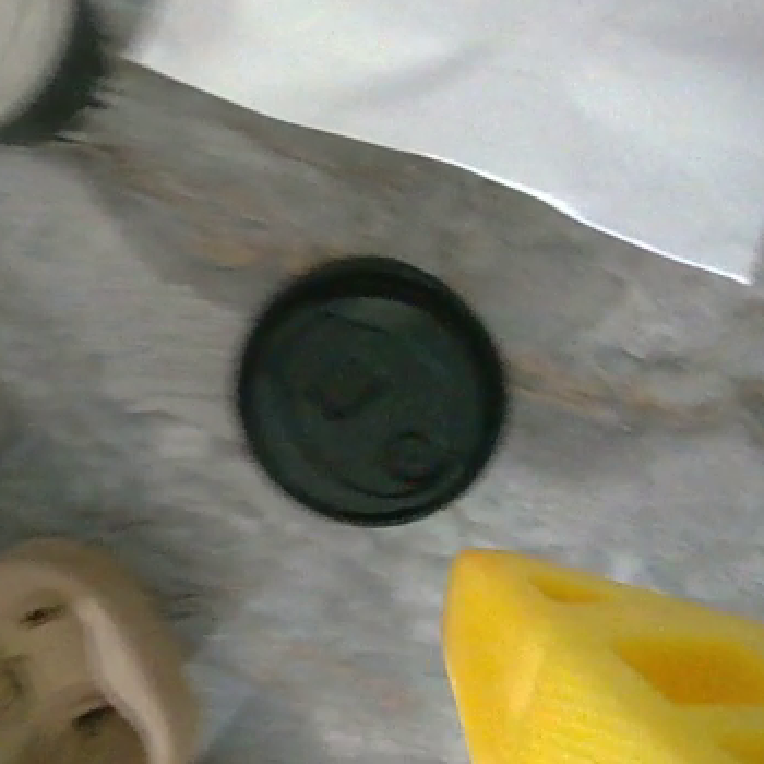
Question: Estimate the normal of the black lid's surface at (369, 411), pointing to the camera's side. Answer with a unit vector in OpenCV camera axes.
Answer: x=0.02, y=0.20, z=-0.98

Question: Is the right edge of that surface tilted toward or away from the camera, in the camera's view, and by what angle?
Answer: 0 deg

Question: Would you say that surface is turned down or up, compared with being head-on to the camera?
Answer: down

